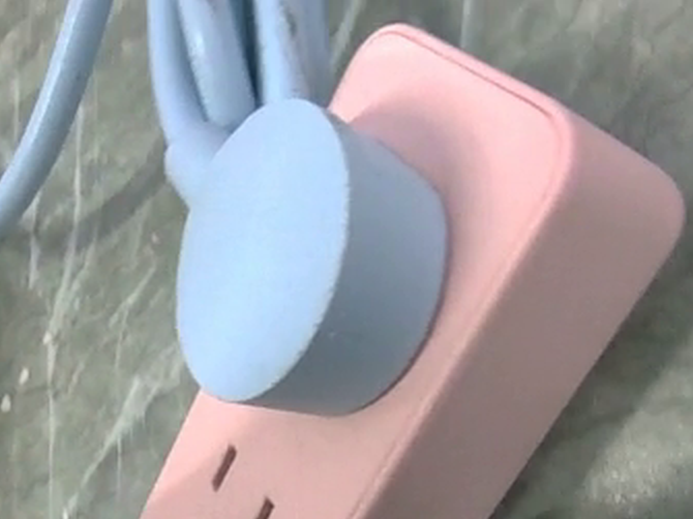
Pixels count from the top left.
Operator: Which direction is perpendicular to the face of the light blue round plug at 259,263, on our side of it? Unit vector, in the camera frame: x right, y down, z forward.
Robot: [-0.70, -0.24, -0.67]
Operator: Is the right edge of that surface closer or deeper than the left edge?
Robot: Closer
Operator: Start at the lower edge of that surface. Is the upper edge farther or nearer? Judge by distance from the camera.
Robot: Farther
